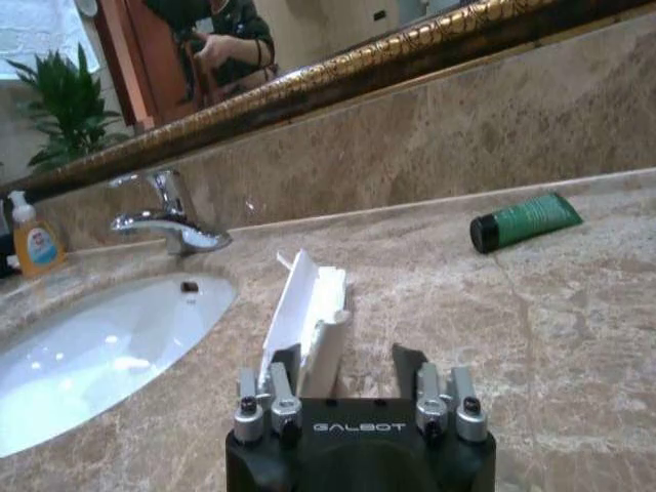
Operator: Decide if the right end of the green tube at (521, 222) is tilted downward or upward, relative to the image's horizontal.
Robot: Upward
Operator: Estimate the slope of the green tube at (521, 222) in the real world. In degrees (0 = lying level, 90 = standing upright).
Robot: 31 deg
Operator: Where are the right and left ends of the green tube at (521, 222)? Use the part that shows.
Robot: (578, 204) and (470, 238)
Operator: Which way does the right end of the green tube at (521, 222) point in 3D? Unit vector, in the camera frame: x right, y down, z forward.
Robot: (0.97, -0.23, 0.03)
